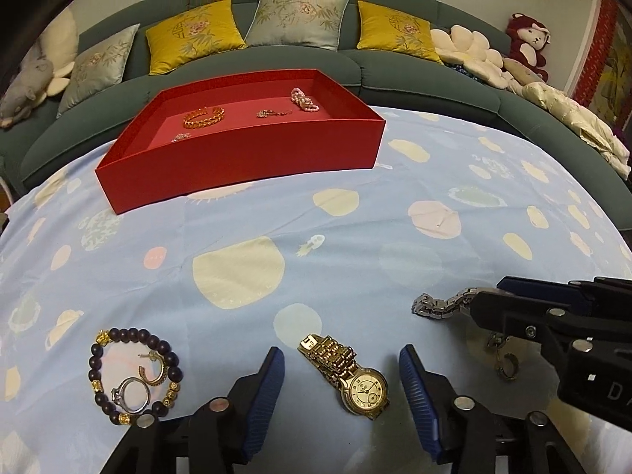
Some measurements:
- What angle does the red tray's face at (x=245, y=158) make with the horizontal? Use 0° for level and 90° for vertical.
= 88 degrees
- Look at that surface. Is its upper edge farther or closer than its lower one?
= closer
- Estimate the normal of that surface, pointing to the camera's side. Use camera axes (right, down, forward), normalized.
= [0.25, 0.73, -0.63]
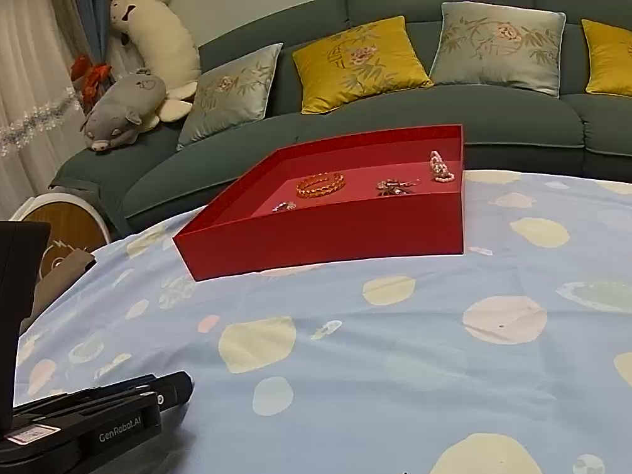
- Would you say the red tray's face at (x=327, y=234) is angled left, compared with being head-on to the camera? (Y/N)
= Y
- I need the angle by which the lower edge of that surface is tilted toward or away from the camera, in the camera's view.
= away by 31 degrees
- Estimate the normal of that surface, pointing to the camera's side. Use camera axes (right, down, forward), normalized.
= [-0.29, 0.50, -0.82]
